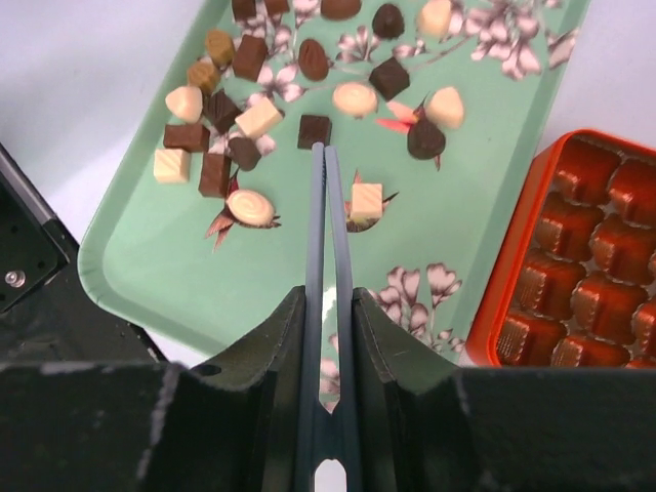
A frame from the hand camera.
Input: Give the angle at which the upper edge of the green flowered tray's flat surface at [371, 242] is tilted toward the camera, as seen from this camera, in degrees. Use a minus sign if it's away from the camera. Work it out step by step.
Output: Normal (right, down, forward): x=-0.05, y=-0.15, z=-0.99
Result: -9
